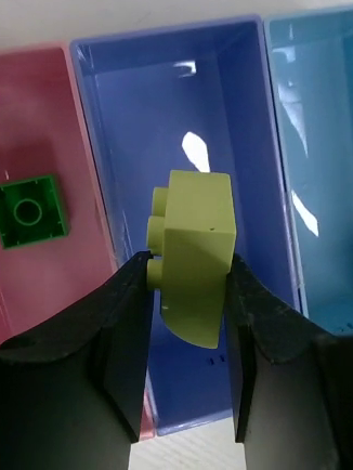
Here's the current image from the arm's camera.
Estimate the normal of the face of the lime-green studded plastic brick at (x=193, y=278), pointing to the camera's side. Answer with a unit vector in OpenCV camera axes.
[-0.03, 0.51, -0.86]

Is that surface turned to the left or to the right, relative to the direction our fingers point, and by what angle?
right by 2°

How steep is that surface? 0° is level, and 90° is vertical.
21°

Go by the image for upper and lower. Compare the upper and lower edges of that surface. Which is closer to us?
upper

